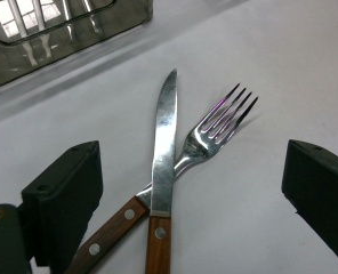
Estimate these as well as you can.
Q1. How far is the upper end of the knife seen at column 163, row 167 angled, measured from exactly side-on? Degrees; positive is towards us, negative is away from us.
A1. -21

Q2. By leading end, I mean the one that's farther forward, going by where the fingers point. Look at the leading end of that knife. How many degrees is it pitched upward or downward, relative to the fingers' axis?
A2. 47 degrees up

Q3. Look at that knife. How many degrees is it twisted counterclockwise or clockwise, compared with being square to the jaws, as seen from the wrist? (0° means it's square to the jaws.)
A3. 3 degrees CW

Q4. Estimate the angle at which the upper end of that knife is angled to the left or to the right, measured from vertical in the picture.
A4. 4 degrees right

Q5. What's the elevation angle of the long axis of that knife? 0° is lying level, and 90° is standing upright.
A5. 4 degrees

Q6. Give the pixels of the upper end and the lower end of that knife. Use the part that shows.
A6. column 169, row 69 and column 156, row 273

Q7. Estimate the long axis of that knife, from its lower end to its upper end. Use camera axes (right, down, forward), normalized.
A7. [0.05, -0.90, 0.43]

